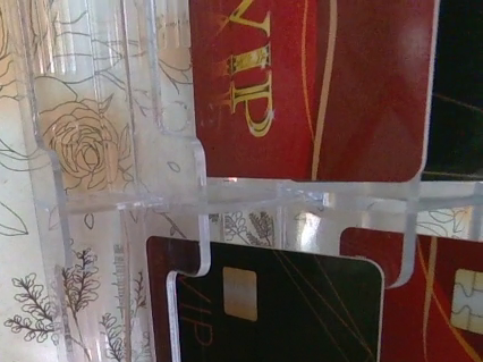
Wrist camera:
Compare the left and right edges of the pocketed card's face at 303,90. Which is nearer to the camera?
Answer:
Right
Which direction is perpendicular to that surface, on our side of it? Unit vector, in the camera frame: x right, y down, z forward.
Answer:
x=-0.72, y=0.14, z=-0.68
